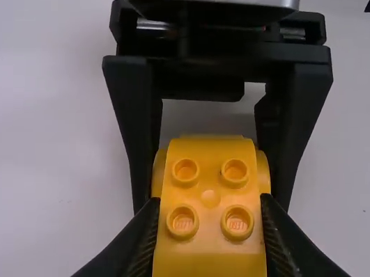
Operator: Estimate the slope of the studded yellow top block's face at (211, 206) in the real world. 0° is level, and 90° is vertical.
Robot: 2°
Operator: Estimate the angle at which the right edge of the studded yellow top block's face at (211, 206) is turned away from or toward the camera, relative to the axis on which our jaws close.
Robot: 1° away
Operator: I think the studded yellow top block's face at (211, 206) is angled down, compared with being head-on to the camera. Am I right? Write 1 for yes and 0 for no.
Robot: 0
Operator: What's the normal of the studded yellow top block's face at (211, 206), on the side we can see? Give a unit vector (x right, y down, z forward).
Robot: (-0.05, -0.56, -0.82)
